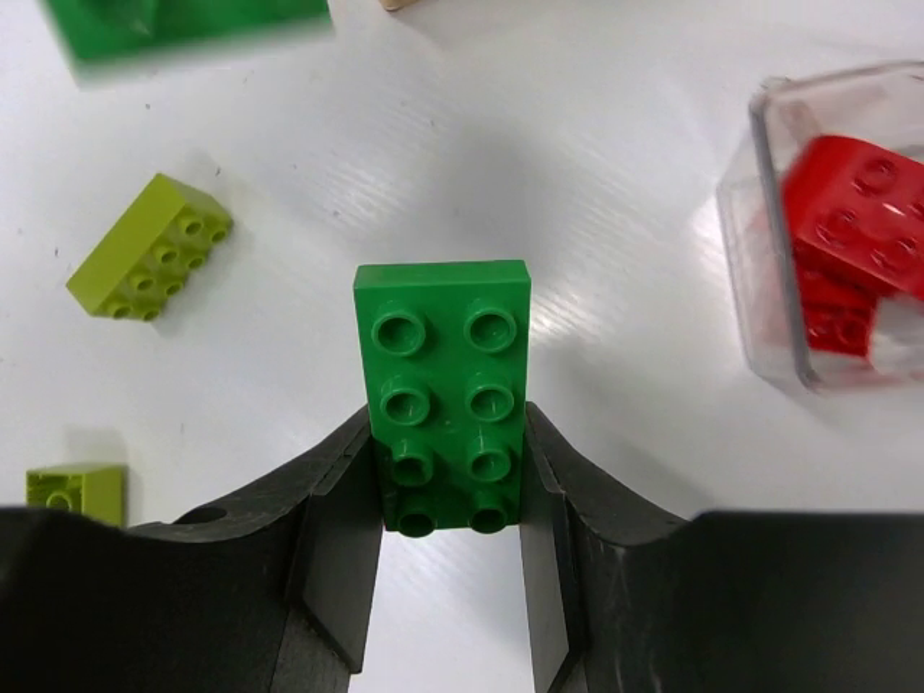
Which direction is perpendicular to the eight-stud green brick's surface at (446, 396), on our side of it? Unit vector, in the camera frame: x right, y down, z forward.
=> x=0.01, y=0.46, z=-0.89
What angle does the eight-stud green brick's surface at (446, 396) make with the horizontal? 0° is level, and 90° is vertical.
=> 33 deg
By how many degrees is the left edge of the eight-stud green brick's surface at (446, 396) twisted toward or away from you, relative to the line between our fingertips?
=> 2 deg toward
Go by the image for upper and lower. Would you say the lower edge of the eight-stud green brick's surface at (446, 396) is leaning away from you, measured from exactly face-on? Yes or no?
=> Yes
